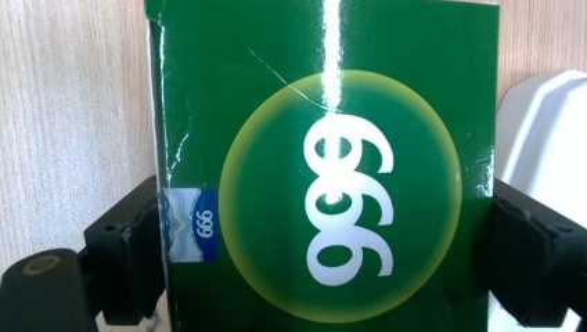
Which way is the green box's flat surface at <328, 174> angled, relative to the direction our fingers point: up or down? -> up
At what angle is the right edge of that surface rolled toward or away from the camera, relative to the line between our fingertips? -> away by 7 degrees
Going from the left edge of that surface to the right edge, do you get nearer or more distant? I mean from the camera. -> more distant
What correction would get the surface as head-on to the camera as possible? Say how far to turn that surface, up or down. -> turn it up by 8 degrees
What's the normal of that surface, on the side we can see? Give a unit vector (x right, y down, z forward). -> (0.12, 0.10, -0.99)
